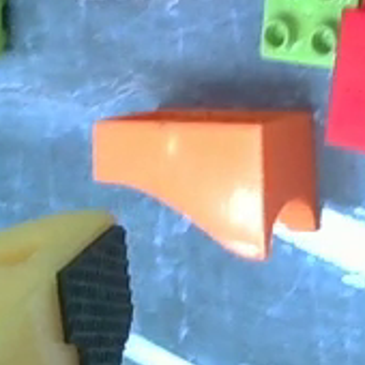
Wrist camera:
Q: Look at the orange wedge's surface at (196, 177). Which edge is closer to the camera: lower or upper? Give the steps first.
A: Normal (right, down, forward): [-0.61, 0.18, -0.77]
Result: The upper edge.
